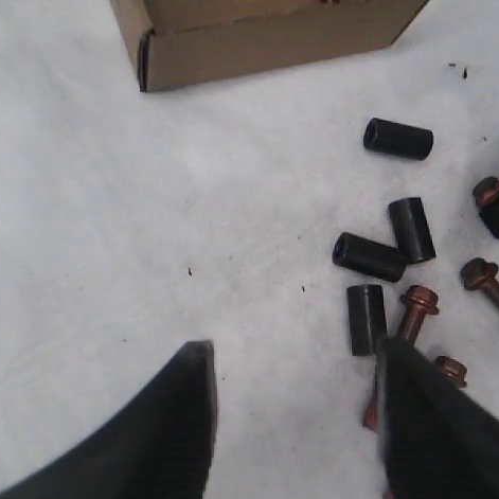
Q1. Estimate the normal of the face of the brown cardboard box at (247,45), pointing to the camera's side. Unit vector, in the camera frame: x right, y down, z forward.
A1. [0.34, 0.93, -0.11]

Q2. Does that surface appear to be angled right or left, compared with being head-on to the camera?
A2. right

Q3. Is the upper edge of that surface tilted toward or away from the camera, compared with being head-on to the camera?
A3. toward

